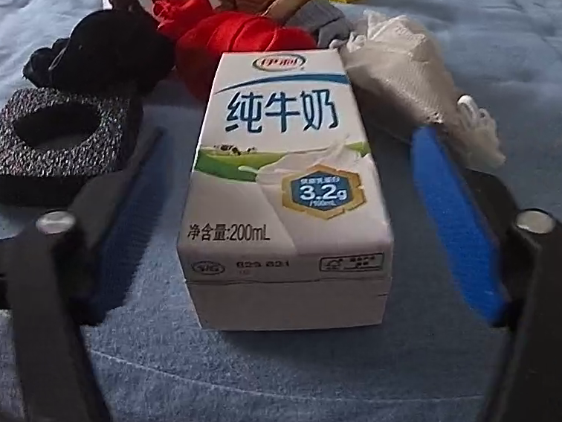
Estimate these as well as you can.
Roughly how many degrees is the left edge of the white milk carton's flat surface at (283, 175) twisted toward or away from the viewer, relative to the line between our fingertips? away by 1°
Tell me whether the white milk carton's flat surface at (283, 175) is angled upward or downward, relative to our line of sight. up
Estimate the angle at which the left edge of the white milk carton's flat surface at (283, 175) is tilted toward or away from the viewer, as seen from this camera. away by 2°
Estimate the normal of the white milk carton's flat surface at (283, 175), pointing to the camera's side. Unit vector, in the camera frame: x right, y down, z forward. (-0.02, -0.71, -0.71)
